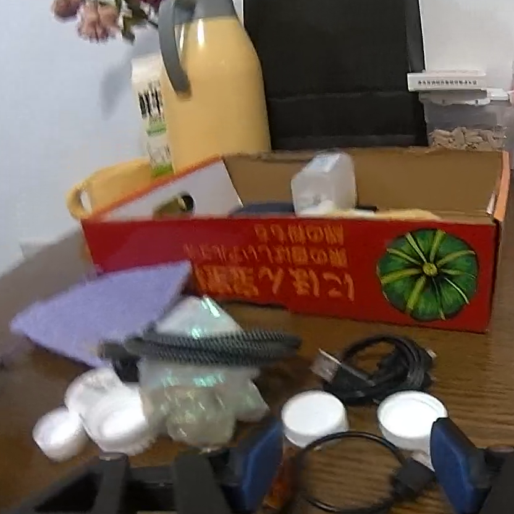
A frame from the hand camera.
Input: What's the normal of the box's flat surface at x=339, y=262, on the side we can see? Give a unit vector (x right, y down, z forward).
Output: x=-0.47, y=0.43, z=-0.77
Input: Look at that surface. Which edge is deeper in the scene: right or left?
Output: The left edge.
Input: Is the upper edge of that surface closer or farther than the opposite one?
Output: Closer.
